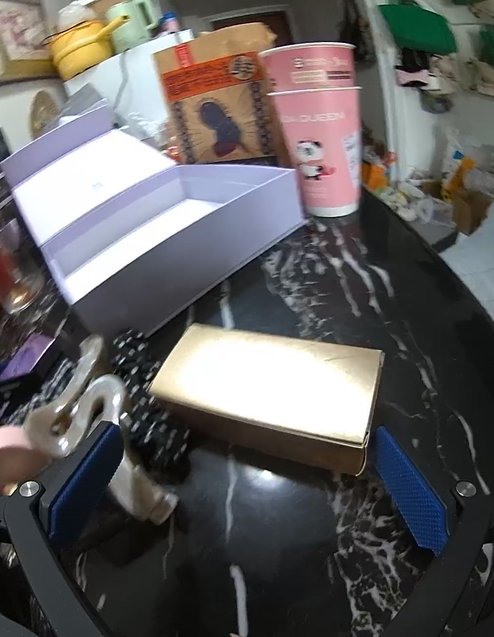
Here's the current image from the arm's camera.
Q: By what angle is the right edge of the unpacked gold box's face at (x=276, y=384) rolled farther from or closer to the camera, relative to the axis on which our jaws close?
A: closer by 14 degrees
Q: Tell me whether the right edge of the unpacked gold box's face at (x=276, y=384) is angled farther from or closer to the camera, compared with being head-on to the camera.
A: closer
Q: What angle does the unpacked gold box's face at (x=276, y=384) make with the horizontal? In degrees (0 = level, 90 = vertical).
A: 3 degrees
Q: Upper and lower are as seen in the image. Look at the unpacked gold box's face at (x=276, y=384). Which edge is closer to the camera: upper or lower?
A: lower
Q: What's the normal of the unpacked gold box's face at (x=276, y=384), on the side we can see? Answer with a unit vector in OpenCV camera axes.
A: (-0.25, -0.67, -0.70)
